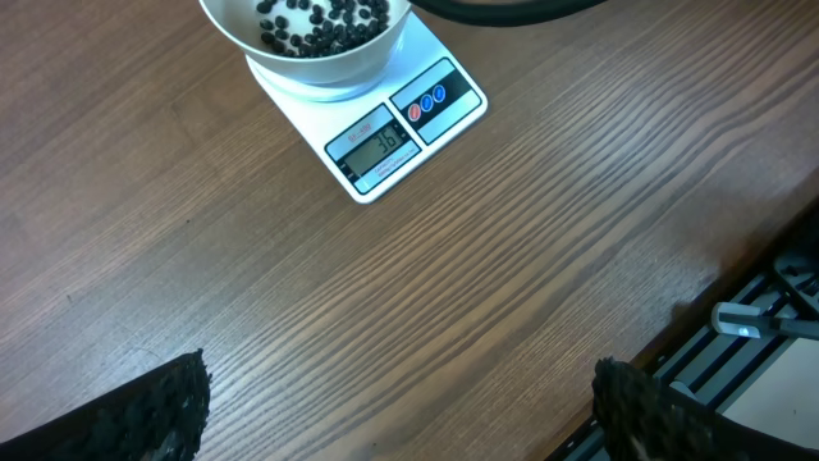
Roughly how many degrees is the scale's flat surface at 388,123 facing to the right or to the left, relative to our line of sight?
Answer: 3 degrees to the right
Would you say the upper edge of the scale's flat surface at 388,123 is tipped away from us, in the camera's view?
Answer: Yes
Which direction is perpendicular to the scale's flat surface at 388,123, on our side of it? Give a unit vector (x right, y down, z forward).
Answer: [0.09, -0.09, -0.99]
